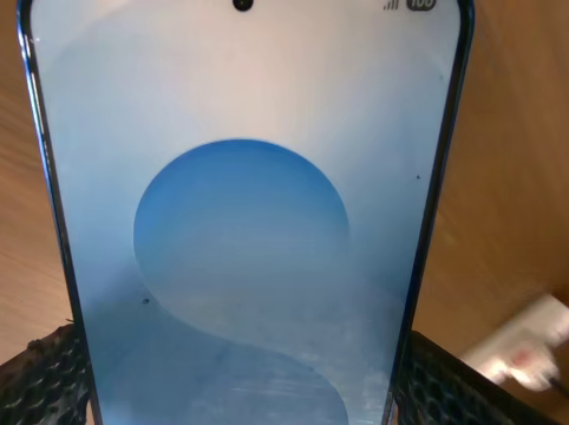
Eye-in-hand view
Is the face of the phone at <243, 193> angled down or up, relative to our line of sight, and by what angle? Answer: 19° down
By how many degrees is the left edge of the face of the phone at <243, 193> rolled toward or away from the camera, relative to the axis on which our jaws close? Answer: 1° away
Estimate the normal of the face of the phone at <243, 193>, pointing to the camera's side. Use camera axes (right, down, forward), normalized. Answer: x=0.06, y=0.36, z=-0.93
